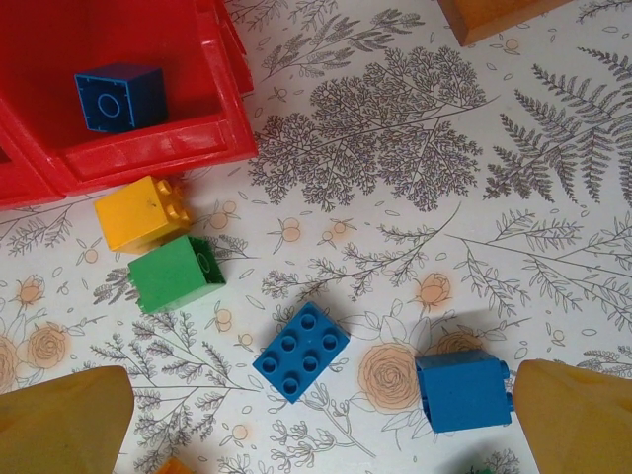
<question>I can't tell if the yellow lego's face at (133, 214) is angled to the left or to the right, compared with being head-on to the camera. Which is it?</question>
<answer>left</answer>
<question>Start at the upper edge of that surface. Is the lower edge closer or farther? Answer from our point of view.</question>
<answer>closer</answer>
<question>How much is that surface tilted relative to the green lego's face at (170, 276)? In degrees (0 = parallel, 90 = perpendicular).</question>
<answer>1 degree</answer>
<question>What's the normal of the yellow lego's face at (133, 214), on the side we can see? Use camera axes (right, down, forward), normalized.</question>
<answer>x=-0.10, y=-0.10, z=-0.99</answer>
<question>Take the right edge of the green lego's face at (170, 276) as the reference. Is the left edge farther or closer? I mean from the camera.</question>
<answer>farther</answer>
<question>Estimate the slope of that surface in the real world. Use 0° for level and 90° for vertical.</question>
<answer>1 degree</answer>
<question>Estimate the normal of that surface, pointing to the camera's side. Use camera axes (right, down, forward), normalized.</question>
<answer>x=-0.11, y=-0.12, z=-0.99</answer>
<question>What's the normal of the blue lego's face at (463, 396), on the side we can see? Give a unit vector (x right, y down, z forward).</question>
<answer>x=-0.12, y=-0.14, z=-0.98</answer>
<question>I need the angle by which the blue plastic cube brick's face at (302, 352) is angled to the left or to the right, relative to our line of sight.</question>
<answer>left by 8 degrees</answer>
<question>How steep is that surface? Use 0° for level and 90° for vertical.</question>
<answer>1 degree</answer>
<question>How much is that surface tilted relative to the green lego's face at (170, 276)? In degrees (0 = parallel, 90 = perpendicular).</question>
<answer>0 degrees</answer>
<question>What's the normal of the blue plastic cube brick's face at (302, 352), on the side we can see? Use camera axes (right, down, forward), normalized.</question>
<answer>x=-0.10, y=-0.12, z=-0.99</answer>
